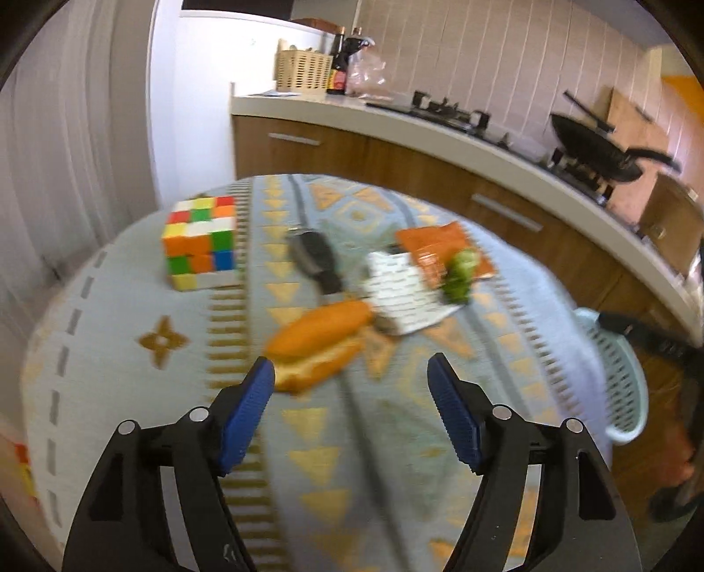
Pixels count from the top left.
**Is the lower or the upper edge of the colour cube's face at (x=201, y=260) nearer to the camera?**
Upper.

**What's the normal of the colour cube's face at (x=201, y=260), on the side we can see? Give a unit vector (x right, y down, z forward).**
[0.32, 0.72, -0.62]

